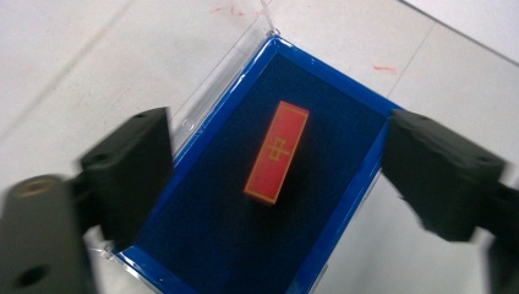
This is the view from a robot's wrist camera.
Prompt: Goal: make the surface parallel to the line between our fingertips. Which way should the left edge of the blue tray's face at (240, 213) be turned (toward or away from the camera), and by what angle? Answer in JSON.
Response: {"turn": "toward", "degrees": 1}

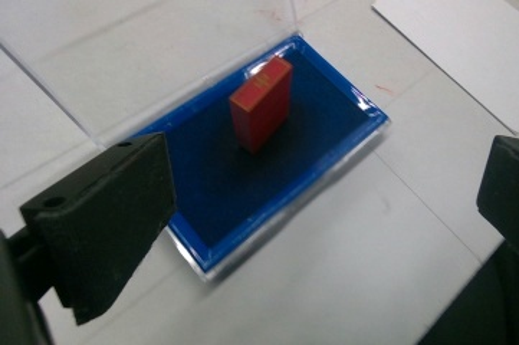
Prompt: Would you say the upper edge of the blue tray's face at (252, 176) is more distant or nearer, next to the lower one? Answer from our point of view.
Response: more distant

